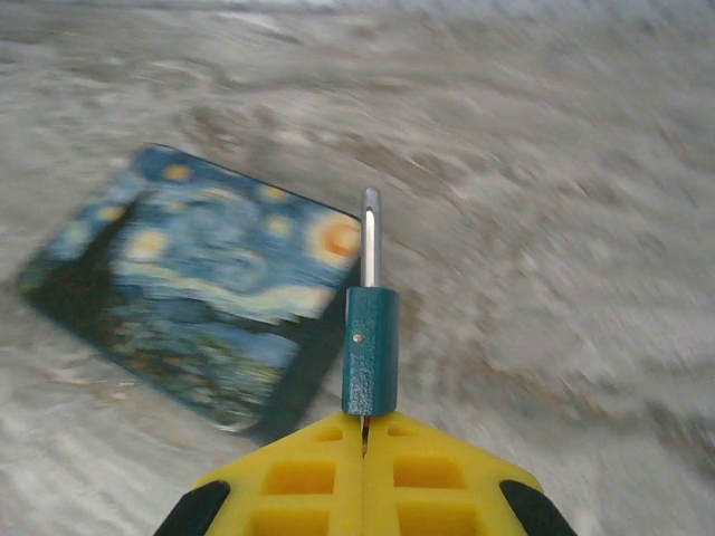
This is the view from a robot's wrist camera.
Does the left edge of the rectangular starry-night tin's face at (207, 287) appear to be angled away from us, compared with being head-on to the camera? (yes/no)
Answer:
Yes
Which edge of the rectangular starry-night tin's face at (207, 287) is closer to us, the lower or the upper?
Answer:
The lower edge
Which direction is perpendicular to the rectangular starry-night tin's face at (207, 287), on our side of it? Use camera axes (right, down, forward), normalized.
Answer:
[-0.09, -0.51, -0.85]
